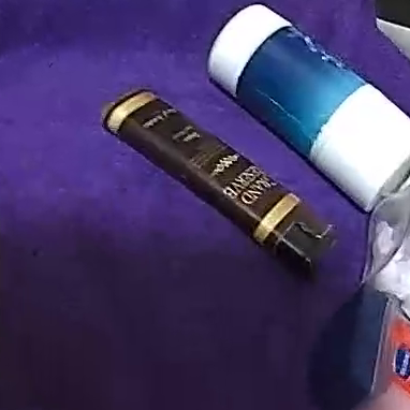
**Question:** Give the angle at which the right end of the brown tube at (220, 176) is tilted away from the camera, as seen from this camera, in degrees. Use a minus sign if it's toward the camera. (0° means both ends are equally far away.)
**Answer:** -13

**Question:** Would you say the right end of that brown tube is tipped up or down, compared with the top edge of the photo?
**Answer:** Down

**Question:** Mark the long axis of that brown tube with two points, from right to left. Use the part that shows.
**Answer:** (323, 259) and (112, 100)

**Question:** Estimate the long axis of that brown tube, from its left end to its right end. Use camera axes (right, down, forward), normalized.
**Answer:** [0.78, 0.59, -0.21]

